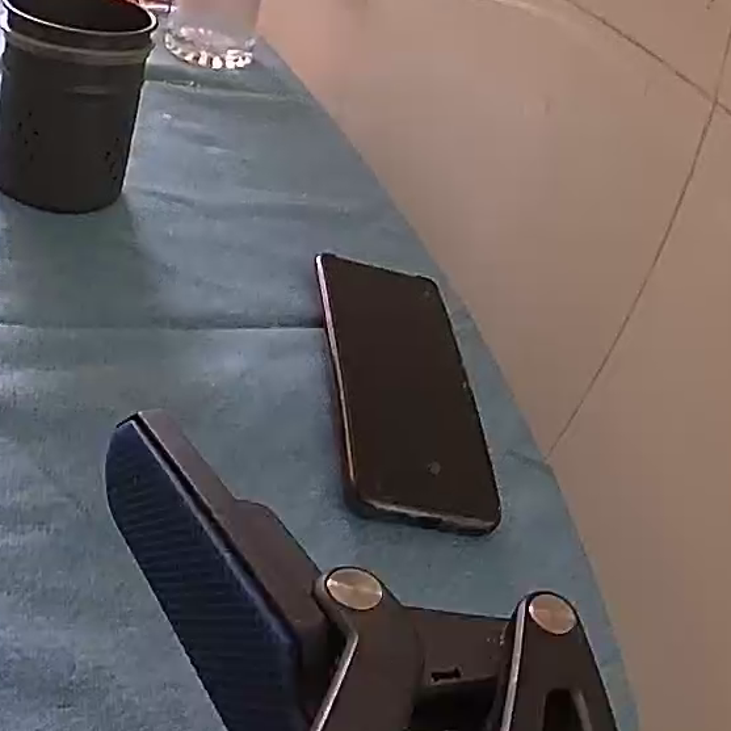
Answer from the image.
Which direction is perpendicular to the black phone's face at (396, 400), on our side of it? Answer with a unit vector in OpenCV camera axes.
x=0.38, y=-0.73, z=-0.56
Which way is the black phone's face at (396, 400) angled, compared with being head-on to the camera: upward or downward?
Up.
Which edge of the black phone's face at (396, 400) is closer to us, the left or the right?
The left edge.
